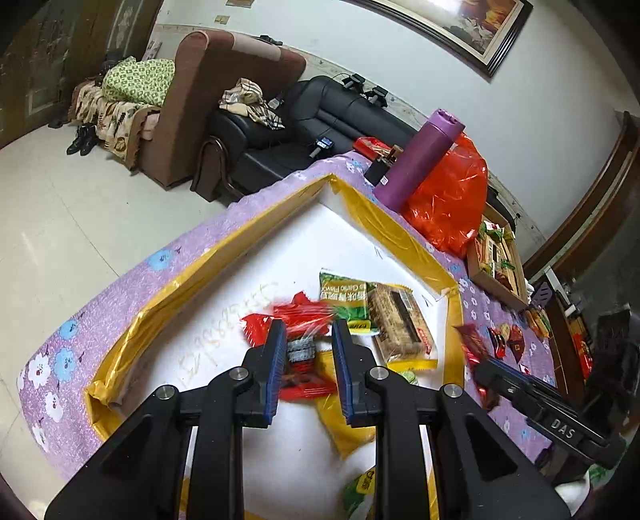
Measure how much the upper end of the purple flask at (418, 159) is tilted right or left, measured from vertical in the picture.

37 degrees right

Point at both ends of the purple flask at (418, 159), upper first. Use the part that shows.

(451, 114) and (383, 204)

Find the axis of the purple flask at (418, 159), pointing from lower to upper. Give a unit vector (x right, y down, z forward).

x=0.52, y=-0.69, z=-0.51

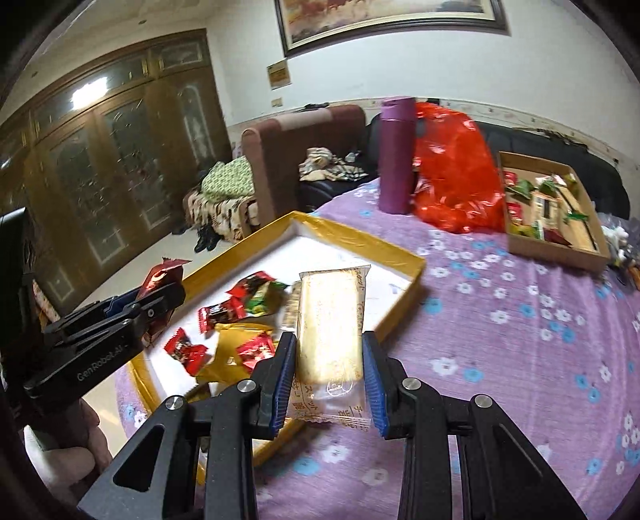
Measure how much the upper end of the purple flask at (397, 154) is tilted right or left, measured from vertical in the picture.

3 degrees right

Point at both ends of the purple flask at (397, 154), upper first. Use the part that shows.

(398, 95) and (393, 214)

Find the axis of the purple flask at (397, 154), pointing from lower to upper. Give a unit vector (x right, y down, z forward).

x=-0.04, y=-0.85, z=-0.53

